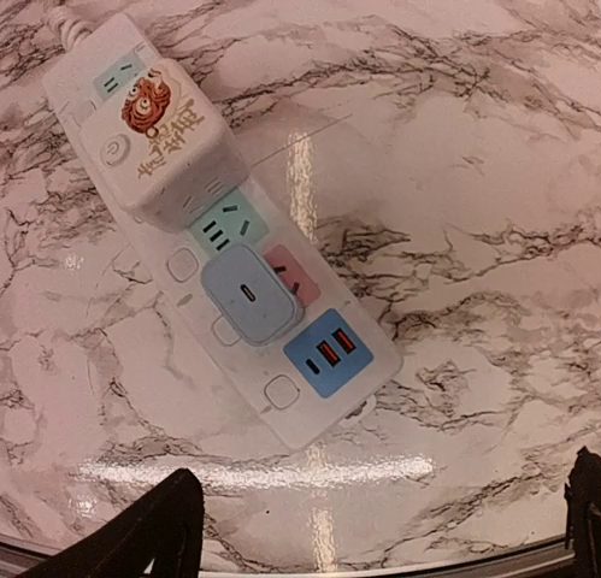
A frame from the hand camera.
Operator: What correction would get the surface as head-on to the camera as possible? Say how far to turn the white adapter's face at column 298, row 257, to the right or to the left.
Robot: Turn it 4 degrees right.
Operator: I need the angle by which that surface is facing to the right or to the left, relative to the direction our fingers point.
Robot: 7 degrees right.
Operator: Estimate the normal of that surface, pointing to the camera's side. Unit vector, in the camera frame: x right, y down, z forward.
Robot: [-0.07, -0.06, -1.00]
